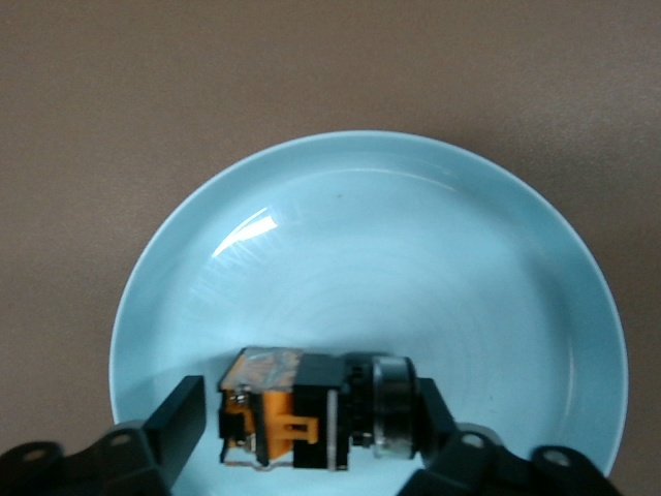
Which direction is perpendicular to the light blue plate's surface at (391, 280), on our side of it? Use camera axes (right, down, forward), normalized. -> (-0.08, 0.17, -0.98)
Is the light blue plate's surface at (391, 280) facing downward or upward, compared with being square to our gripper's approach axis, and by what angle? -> 6° down
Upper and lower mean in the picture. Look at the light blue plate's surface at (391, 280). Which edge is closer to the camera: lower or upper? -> upper
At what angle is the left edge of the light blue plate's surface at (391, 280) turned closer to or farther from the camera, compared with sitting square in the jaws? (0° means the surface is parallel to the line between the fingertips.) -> 4° farther
